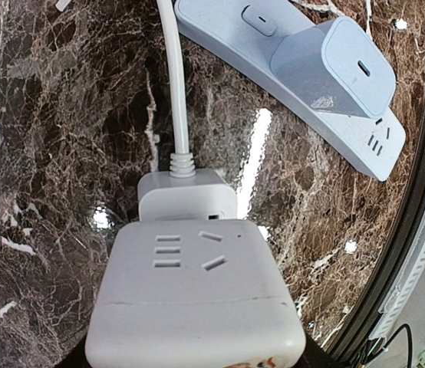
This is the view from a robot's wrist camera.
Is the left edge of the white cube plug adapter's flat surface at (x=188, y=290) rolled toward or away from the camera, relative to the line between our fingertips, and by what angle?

1 degree toward the camera

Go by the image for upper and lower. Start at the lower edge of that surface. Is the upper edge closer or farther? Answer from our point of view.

Farther

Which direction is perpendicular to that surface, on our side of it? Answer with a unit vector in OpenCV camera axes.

x=0.02, y=-0.91, z=-0.41

